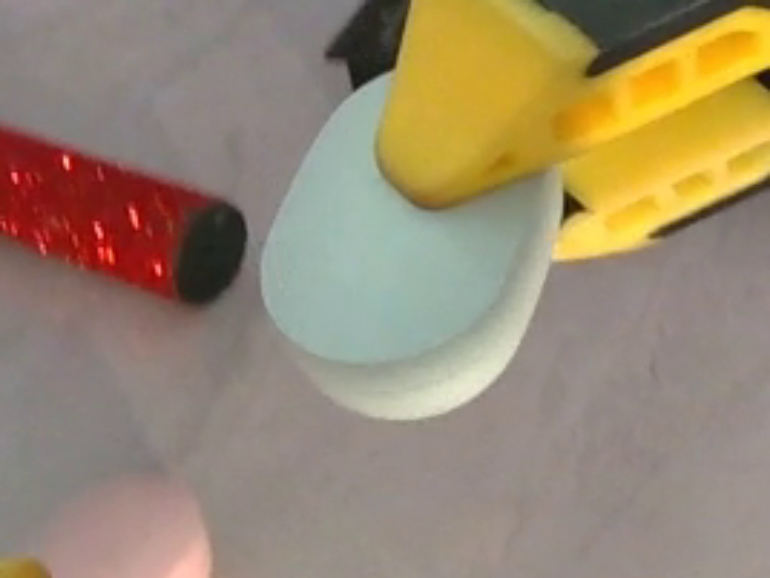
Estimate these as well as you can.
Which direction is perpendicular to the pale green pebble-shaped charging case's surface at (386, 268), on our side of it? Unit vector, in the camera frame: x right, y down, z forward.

(-0.24, -0.46, -0.86)

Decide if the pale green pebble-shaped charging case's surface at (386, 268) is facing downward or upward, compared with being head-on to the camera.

Up

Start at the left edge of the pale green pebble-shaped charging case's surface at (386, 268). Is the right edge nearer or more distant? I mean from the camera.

Nearer

